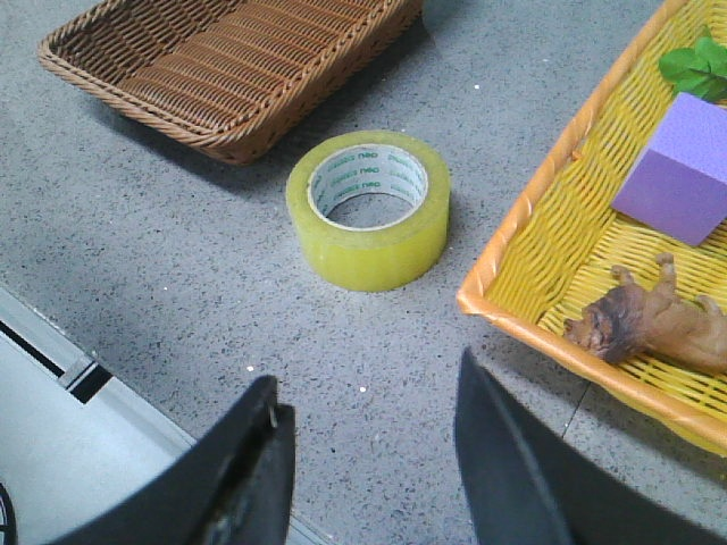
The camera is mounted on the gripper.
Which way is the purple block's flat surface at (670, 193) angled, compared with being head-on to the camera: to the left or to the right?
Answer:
Left
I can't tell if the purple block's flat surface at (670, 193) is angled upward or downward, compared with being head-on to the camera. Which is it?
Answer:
Down
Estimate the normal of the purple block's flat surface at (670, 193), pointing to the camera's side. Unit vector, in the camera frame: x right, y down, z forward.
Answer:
x=-0.56, y=0.70, z=-0.44
